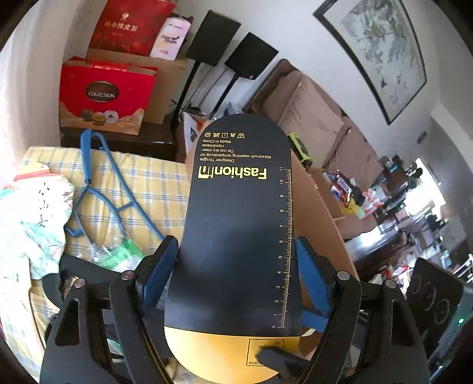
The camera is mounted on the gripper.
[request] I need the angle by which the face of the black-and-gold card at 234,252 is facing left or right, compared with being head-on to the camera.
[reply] left by 1 degree
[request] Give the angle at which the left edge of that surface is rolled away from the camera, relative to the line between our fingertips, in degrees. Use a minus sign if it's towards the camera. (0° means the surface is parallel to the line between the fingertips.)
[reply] 2
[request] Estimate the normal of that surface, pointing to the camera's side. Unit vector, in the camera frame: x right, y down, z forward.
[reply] [-0.02, -0.33, -0.94]
